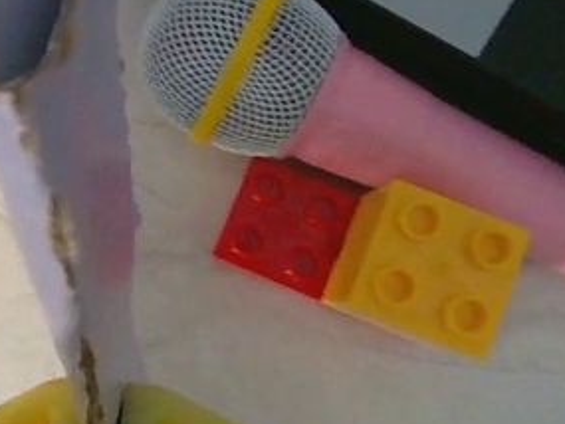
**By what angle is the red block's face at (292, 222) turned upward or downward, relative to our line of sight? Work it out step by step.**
Normal (right, down, forward): [0.10, -0.06, -0.99]
Result: up by 3°

